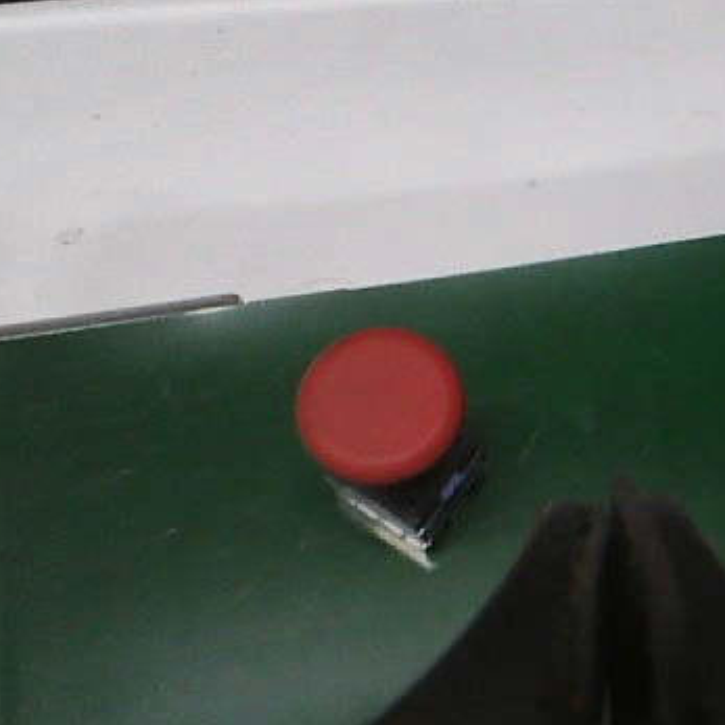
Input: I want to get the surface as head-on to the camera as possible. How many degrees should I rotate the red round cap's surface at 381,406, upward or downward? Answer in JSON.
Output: {"turn": "down", "degrees": 17}
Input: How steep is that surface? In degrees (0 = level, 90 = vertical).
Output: 1 degree
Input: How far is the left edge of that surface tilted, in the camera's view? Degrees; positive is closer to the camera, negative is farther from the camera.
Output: -8
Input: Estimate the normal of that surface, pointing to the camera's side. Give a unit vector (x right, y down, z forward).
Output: [-0.15, -0.33, -0.93]
